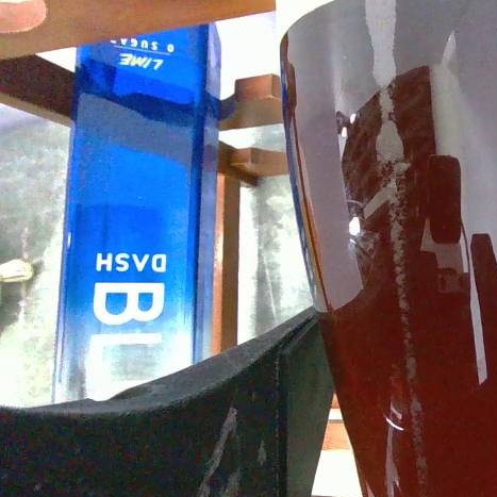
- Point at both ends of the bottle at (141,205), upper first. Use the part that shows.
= (152,6) and (130,396)
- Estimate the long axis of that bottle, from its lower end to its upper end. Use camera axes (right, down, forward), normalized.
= [0.03, -0.99, 0.11]
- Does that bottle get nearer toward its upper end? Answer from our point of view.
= no
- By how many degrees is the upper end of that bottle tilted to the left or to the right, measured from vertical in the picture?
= 3 deg right
